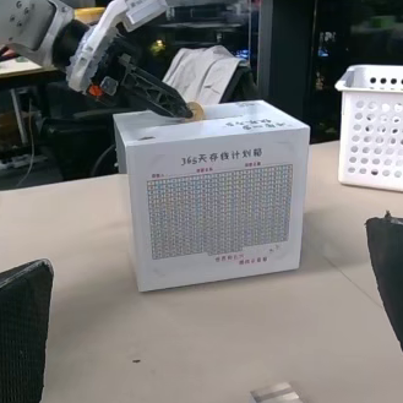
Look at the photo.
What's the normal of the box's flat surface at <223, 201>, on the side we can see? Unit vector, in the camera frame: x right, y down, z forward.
[0.14, 0.33, -0.93]
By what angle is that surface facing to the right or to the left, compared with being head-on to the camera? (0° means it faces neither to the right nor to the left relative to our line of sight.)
To the right by 11°
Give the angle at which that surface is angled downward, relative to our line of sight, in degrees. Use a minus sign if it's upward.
20
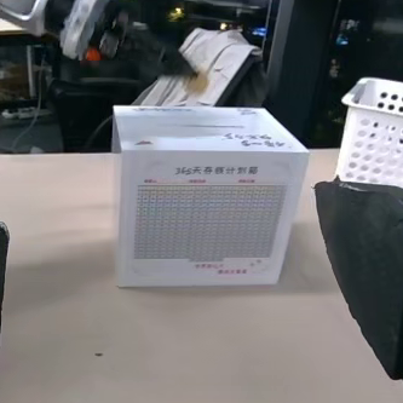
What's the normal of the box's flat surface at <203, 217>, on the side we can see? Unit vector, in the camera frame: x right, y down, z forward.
[0.09, 0.41, -0.91]
